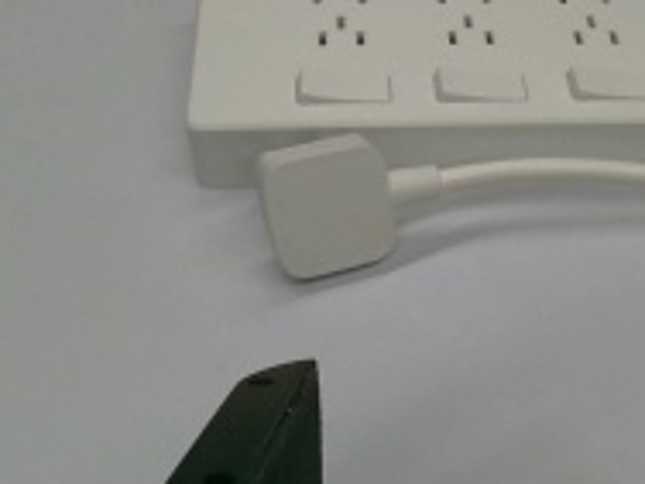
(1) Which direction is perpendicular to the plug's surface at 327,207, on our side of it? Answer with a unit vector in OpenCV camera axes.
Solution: x=0.19, y=0.36, z=-0.91
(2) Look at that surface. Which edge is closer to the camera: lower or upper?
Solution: The upper edge
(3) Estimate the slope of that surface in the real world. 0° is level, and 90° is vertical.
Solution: 65 degrees
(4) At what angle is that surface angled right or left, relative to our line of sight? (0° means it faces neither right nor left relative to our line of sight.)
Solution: 12 degrees right
